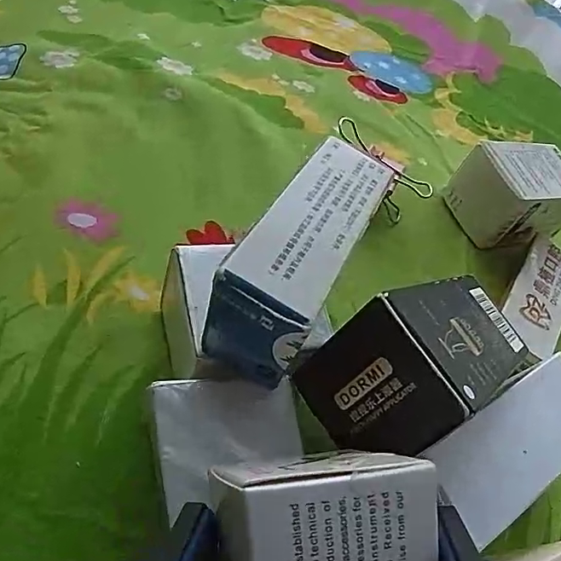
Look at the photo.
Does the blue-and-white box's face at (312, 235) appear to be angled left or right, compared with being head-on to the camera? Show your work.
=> Normal (right, down, forward): x=0.31, y=-0.58, z=-0.76
Result: right
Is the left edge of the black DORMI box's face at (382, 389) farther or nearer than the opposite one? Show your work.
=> Normal (right, down, forward): x=-0.56, y=0.11, z=-0.82
Result: farther
